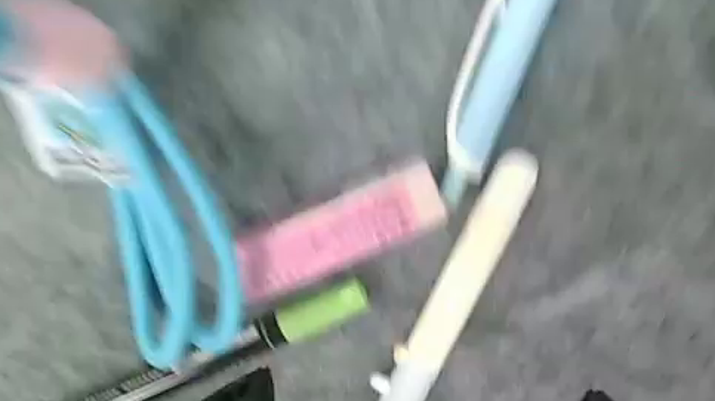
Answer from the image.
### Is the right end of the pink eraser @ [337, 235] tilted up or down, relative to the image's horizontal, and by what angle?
up by 24 degrees

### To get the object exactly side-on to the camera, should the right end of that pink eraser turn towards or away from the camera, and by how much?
turn it away from the camera by 7 degrees

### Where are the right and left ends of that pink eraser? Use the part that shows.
[439, 190] and [236, 279]

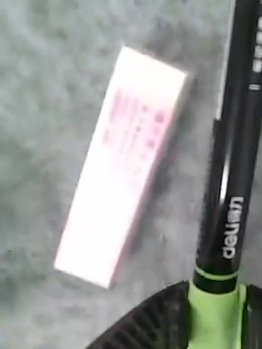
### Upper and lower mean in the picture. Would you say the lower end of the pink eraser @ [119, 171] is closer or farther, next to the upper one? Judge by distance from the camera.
farther

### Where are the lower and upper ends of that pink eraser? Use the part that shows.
[82, 282] and [156, 59]

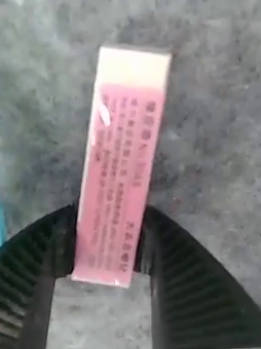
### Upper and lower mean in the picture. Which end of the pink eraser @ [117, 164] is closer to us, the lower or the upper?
upper

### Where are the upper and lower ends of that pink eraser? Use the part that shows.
[135, 47] and [100, 284]

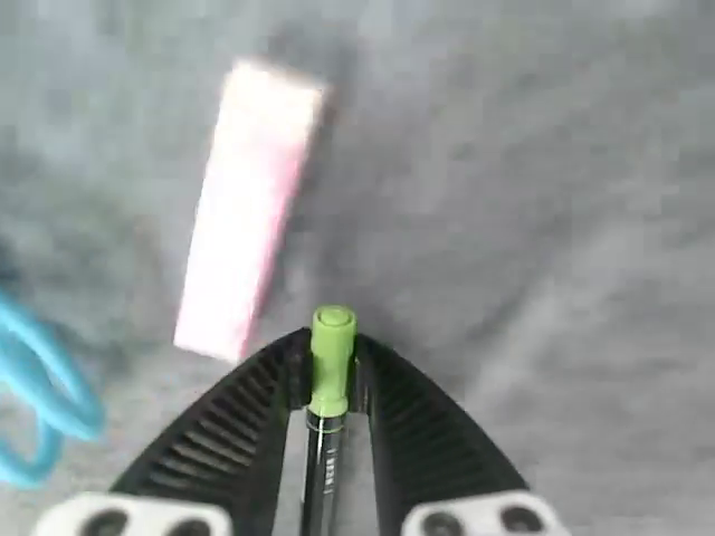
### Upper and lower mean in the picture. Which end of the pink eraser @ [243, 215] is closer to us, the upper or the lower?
upper

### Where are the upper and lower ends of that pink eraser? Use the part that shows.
[279, 69] and [207, 357]

